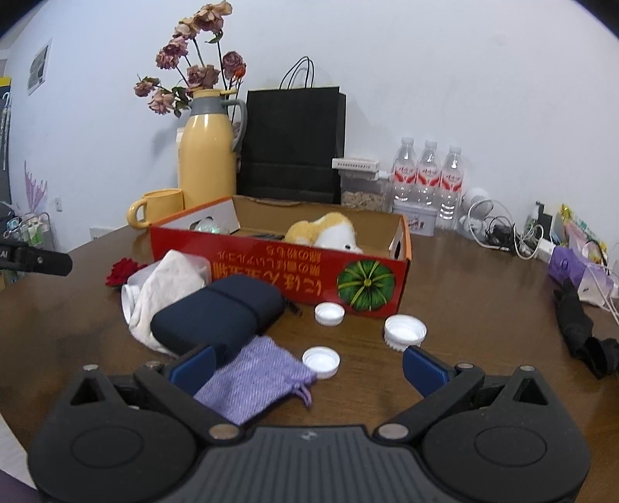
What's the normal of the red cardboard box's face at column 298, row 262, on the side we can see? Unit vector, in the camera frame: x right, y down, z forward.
(-0.27, 0.36, -0.89)
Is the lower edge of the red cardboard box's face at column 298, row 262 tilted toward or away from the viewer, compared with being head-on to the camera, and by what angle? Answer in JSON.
{"direction": "away", "degrees": 25}
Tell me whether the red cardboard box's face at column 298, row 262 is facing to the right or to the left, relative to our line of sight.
left
